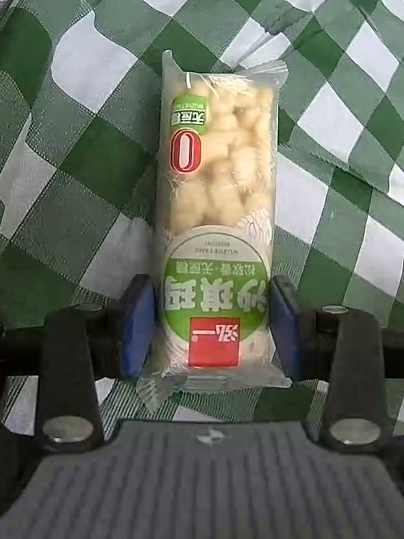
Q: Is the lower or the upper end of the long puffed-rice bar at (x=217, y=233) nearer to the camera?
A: Lower.
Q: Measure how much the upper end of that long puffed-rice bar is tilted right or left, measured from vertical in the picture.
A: Right by 2°.
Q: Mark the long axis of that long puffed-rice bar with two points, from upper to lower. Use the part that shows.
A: (x=222, y=53) and (x=211, y=412)
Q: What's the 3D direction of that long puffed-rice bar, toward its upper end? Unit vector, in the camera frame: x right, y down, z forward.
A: (0.04, -0.99, 0.12)
